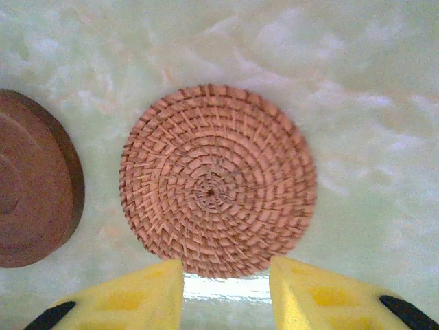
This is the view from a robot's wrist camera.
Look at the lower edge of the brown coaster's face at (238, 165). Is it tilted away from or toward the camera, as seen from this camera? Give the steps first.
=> Normal (right, down, forward): [-0.14, 0.21, -0.97]
Result: Away from the camera.
